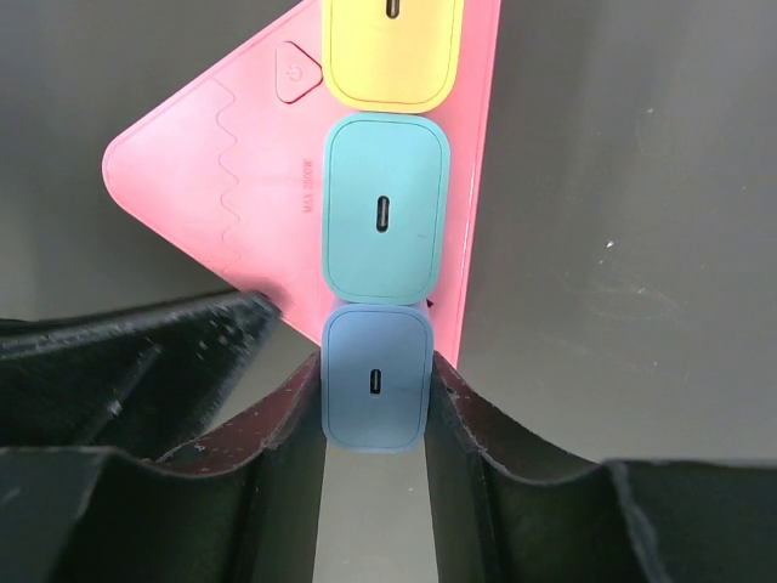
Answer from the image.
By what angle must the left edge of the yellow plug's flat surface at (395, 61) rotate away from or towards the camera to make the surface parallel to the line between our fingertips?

turn it 1 degree towards the camera

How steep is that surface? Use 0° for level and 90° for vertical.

11 degrees

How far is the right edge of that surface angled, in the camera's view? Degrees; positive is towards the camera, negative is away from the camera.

0

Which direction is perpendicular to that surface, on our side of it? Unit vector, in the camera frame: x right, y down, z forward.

x=-0.01, y=0.29, z=-0.96

